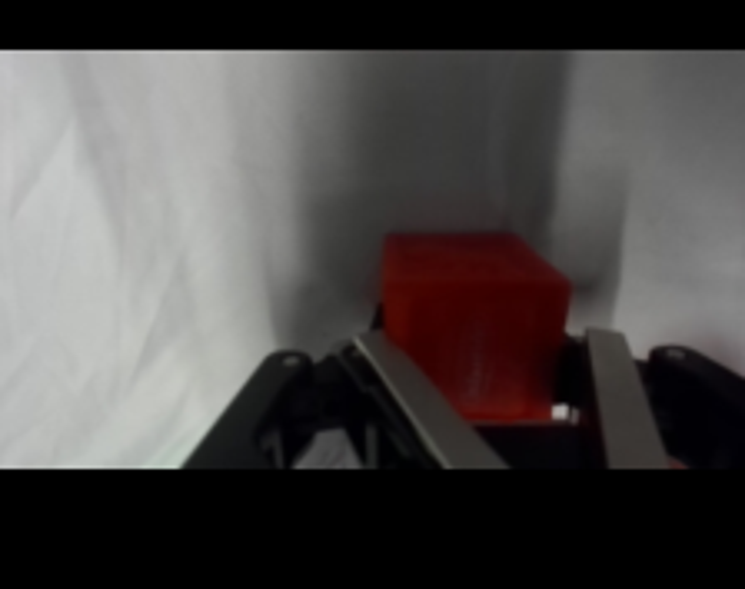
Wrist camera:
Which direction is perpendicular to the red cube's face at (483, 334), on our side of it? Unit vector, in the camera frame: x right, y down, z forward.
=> [0.02, 0.31, -0.95]
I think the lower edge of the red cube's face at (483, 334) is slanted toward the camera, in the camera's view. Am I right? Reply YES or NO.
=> NO
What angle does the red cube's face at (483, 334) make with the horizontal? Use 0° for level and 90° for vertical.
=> 5°
